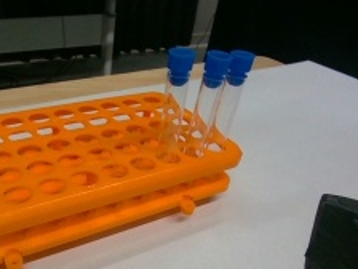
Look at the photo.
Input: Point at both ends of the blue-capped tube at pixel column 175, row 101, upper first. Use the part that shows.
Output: column 182, row 46 and column 168, row 151
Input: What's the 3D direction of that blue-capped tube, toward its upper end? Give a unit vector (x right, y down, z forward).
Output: (0.12, -0.82, -0.55)
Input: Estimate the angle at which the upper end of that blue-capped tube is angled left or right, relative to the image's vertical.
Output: 8° right.
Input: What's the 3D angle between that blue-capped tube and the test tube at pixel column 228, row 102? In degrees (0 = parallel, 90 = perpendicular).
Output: 12°.
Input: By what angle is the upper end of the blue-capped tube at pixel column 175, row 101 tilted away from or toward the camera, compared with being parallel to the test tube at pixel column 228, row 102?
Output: 12° toward the camera.
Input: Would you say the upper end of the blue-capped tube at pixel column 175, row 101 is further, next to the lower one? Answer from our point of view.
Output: No.
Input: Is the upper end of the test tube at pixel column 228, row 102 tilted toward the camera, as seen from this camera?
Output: Yes.
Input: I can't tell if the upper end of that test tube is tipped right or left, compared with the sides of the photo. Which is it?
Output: Right.
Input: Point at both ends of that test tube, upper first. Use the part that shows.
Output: column 244, row 50 and column 214, row 150
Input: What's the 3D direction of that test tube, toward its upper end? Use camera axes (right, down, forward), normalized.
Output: (0.20, -0.91, -0.37)
